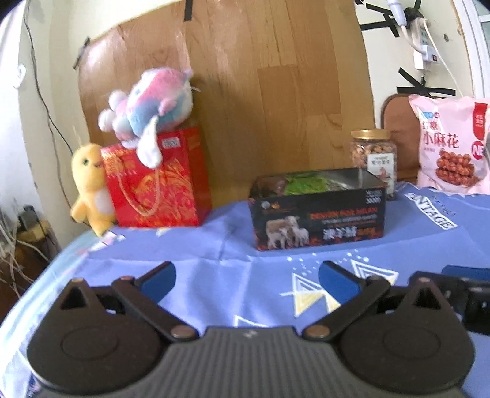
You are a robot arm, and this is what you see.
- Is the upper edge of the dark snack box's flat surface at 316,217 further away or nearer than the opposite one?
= nearer
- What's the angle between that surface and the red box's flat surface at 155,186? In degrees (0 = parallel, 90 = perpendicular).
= 2 degrees
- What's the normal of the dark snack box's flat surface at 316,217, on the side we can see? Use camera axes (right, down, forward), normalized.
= x=-0.14, y=0.32, z=-0.94
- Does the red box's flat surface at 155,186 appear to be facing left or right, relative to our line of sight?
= left
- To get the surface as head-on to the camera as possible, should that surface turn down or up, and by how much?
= turn it 19 degrees up
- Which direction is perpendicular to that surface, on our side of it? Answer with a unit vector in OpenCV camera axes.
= x=-0.11, y=0.33, z=-0.94
